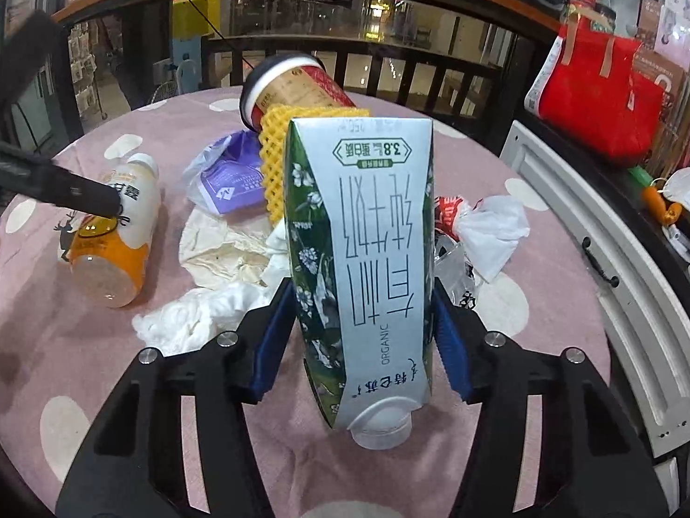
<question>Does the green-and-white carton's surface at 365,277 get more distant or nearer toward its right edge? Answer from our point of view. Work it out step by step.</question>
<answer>Normal (right, down, forward): (0.13, 0.27, -0.95)
Result: more distant</answer>
